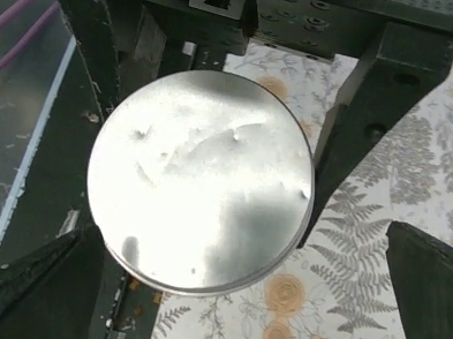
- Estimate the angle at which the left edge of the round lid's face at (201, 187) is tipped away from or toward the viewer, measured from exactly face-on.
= away by 3 deg
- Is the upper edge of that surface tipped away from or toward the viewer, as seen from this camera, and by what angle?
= away by 15 deg
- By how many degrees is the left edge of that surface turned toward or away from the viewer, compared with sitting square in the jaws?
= toward by 3 deg
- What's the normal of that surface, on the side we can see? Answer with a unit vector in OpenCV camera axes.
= (0.00, -0.29, -0.96)
